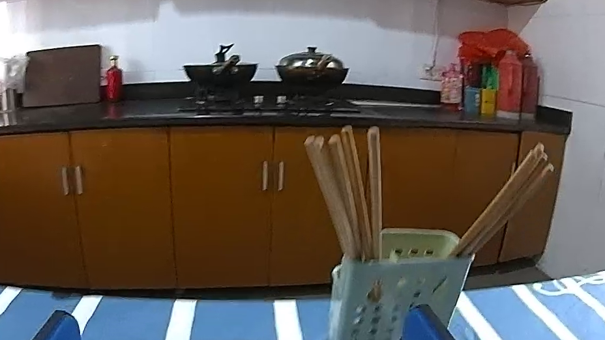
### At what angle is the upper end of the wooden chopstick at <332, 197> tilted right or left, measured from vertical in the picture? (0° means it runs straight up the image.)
left by 19 degrees

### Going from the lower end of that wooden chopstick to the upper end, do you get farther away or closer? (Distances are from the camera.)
closer

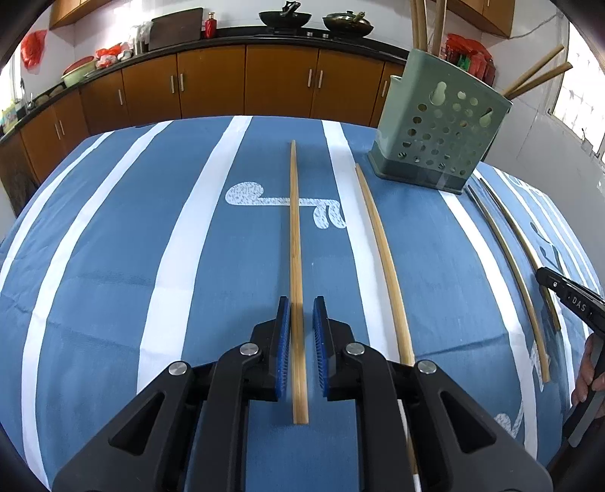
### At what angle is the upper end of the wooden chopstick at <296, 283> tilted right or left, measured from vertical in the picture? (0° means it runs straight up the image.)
left by 1 degree

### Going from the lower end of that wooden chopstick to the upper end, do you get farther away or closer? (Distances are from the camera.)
farther away

